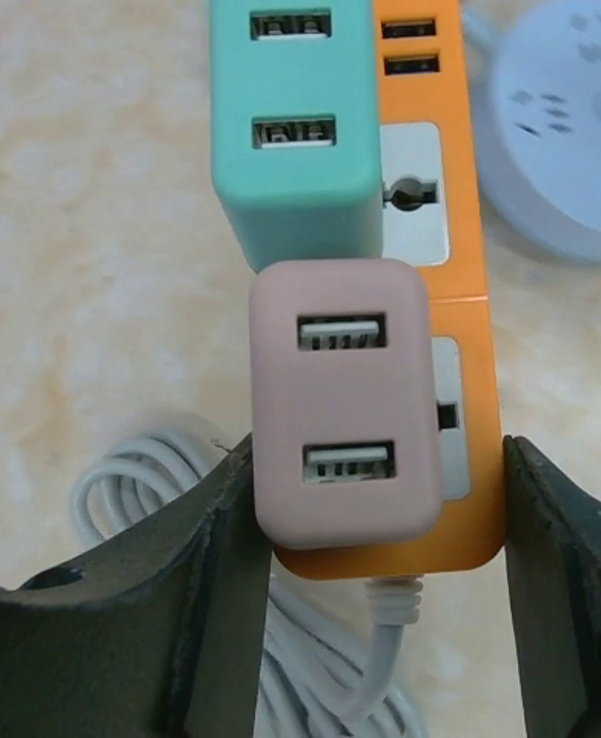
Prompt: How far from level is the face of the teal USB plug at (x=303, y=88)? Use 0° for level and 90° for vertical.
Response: 11 degrees

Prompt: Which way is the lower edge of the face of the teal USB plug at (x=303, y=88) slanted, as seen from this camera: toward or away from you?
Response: toward

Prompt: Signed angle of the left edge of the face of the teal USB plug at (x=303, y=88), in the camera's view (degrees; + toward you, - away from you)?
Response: -3

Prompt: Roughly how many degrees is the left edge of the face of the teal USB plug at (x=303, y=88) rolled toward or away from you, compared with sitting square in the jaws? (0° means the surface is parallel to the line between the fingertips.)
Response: toward by 4 degrees

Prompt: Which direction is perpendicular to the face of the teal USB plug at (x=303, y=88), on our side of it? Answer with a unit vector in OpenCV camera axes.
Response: x=-0.06, y=-0.14, z=-0.99

